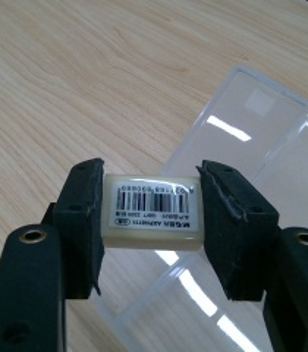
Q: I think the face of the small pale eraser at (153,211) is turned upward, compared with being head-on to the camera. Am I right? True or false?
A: true
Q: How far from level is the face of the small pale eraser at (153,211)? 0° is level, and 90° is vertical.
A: 11 deg
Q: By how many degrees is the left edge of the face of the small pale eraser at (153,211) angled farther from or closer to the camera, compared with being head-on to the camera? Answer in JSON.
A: {"direction": "closer", "degrees": 8}
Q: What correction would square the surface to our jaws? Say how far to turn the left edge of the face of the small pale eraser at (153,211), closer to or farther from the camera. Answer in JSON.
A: {"turn": "farther", "degrees": 2}
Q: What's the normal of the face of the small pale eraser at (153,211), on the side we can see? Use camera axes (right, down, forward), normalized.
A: x=0.13, y=-0.45, z=-0.88
